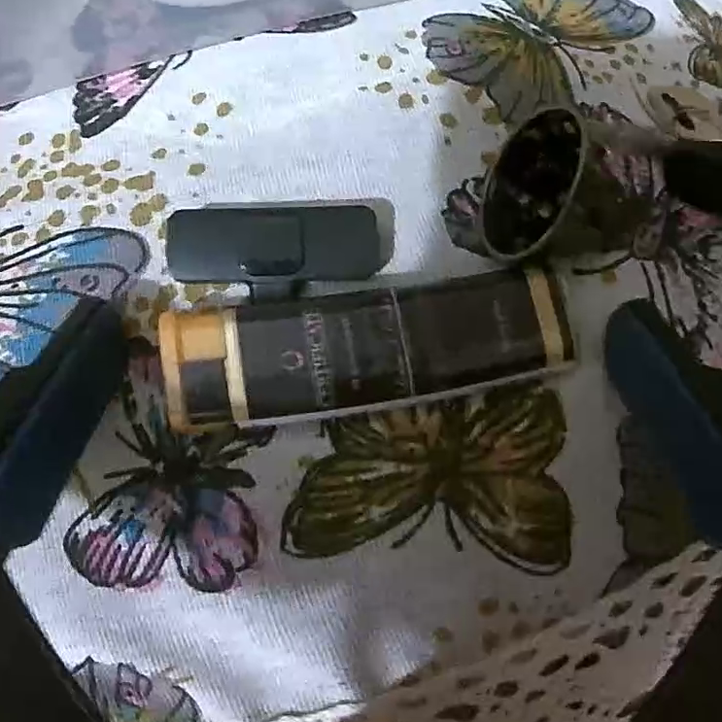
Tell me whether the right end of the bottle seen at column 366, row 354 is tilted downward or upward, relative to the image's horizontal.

up

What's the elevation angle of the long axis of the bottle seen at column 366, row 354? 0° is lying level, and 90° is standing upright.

0°

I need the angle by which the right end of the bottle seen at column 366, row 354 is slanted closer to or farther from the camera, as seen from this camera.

8° farther

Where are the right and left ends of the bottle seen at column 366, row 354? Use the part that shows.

column 566, row 313 and column 163, row 378

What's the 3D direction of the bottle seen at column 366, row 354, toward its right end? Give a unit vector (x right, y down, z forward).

(0.98, -0.16, 0.11)

